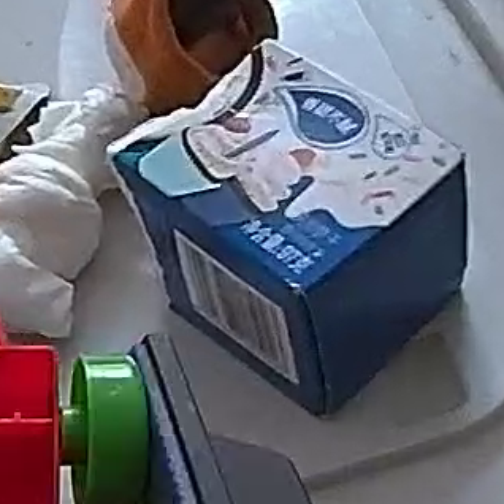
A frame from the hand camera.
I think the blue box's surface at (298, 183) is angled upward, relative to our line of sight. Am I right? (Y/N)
Y
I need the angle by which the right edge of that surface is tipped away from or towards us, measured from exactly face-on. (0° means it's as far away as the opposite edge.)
towards us by 13 degrees
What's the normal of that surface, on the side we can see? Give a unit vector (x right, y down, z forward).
[-0.19, -0.65, -0.73]
